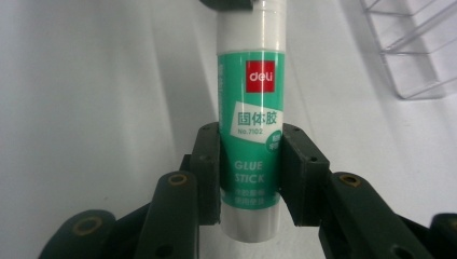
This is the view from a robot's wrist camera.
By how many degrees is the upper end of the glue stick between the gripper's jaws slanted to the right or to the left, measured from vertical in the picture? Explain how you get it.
Ends: upper (252, 0); lower (249, 242)
Result: right by 1 deg
